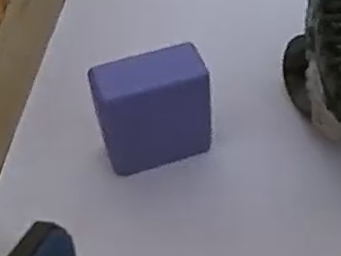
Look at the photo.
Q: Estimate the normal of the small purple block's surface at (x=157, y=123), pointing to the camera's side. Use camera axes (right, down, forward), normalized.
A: (0.30, 0.66, -0.69)
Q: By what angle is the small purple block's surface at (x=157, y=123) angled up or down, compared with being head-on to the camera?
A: 43° down
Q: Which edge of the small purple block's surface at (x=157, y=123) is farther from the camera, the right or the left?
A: The right edge
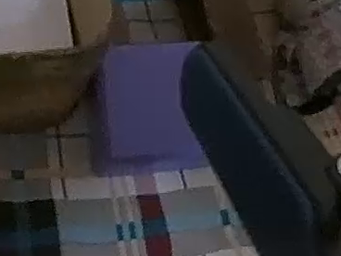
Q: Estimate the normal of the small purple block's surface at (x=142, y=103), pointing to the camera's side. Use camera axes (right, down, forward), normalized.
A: (0.30, -0.33, -0.90)
